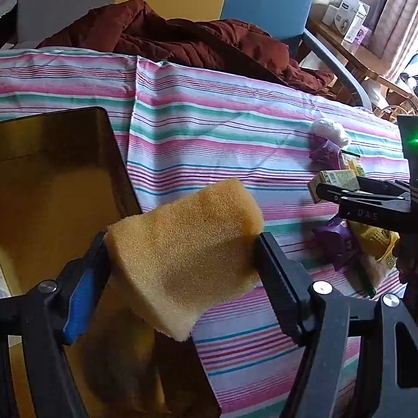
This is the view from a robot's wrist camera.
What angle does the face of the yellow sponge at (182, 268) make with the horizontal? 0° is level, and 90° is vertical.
20°

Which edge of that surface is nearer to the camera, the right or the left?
left

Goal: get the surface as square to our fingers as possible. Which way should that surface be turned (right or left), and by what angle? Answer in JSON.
{"turn": "left", "degrees": 22}

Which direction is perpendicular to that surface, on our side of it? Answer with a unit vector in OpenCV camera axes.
x=0.41, y=-0.17, z=-0.90

